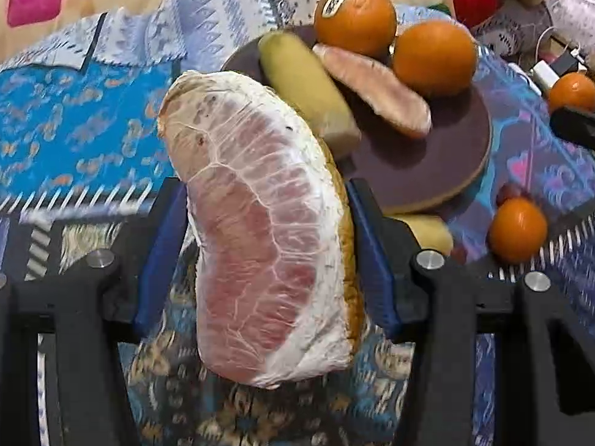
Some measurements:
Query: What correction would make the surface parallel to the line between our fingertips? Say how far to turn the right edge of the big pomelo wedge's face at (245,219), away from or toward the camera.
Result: Turn it 27° away from the camera.
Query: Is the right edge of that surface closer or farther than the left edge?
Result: Closer.
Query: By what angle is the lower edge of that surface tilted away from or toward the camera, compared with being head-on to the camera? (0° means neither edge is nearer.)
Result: 4° toward.
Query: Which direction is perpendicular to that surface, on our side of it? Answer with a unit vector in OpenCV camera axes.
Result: [-0.37, -0.04, -0.93]
